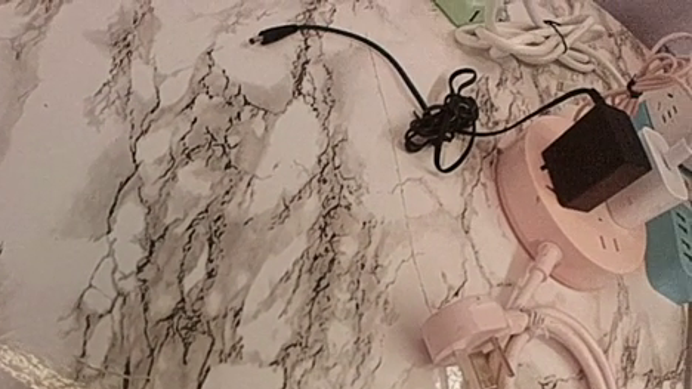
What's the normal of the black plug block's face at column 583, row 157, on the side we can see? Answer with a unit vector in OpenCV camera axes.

(-0.90, -0.01, -0.44)

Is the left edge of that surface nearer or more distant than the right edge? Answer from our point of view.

More distant

